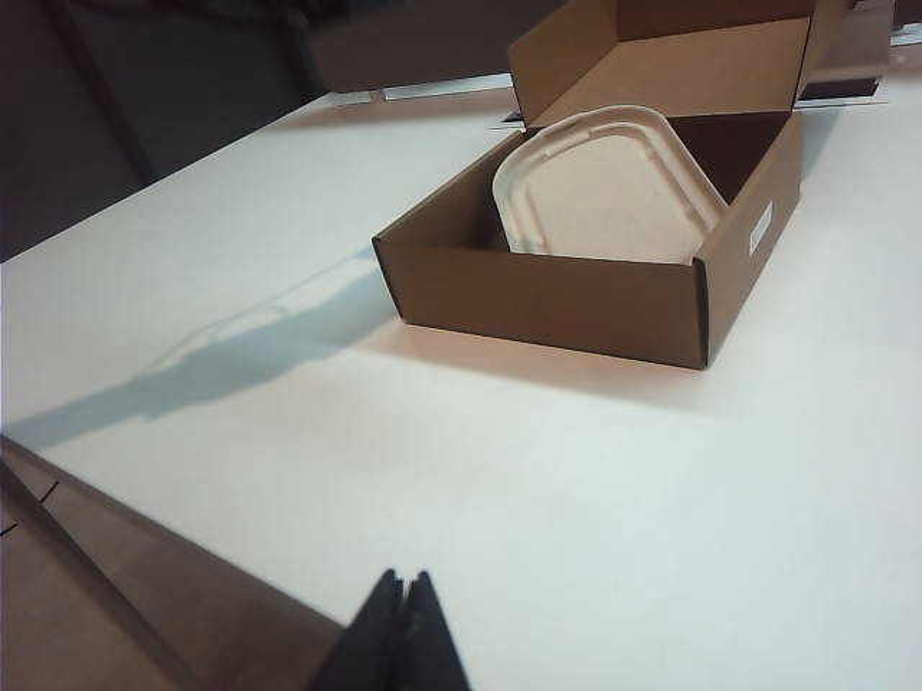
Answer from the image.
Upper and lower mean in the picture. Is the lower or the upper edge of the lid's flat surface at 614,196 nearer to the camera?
lower
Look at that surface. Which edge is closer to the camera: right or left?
right
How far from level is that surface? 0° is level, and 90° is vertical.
23 degrees
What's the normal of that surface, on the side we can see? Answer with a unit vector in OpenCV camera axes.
x=-0.42, y=-0.51, z=-0.75
